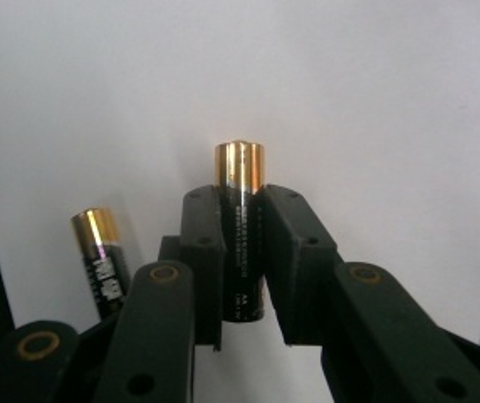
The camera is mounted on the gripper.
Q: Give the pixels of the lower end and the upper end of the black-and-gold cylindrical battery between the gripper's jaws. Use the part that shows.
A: 247,321 and 235,141
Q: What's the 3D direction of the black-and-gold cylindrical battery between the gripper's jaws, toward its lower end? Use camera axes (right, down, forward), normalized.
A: [0.06, 0.99, -0.16]
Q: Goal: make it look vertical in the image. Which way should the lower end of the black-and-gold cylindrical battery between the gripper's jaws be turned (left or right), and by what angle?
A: turn it 4° left
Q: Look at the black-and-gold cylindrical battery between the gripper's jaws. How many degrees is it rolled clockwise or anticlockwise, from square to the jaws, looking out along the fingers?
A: 3° anticlockwise
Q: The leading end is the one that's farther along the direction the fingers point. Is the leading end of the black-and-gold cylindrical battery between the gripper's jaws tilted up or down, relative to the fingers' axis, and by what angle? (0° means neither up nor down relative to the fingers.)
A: 62° up
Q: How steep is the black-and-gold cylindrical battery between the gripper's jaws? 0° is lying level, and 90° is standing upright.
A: 0°
